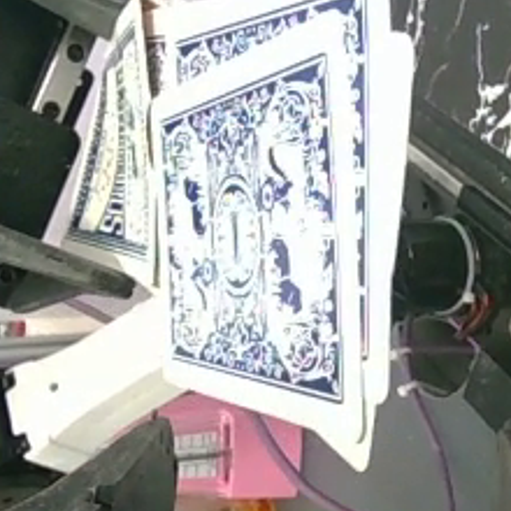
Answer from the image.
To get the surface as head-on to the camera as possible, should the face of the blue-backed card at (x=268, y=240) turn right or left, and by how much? Turn it right by 65°.
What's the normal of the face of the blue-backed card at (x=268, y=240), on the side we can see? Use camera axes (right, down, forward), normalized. x=-0.91, y=0.05, z=-0.42
